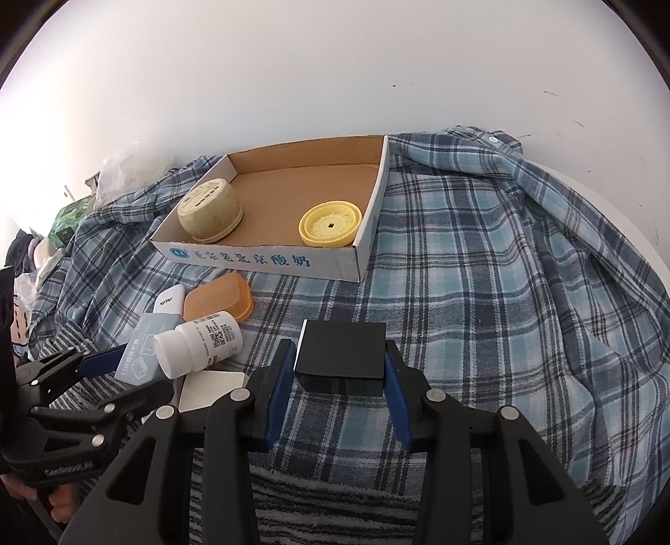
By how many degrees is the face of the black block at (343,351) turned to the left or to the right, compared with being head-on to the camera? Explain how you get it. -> Normal (right, down, forward): (-0.07, -0.69, -0.72)
Result: 3 degrees left.
